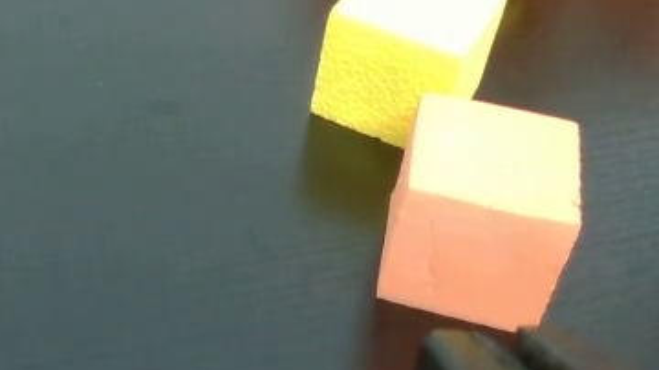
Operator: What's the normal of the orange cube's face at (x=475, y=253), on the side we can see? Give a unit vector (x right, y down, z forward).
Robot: x=-0.19, y=0.59, z=-0.79
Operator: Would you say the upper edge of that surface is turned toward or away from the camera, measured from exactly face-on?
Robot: Toward the camera
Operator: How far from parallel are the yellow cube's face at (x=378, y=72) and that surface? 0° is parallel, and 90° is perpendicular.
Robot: 14 degrees
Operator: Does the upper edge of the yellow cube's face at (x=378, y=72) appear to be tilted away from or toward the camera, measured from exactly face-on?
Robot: Toward the camera
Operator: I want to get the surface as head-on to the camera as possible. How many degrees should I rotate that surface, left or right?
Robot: Turn it right by 26 degrees
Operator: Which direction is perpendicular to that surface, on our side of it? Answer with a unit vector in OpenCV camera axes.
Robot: x=-0.42, y=0.54, z=-0.73
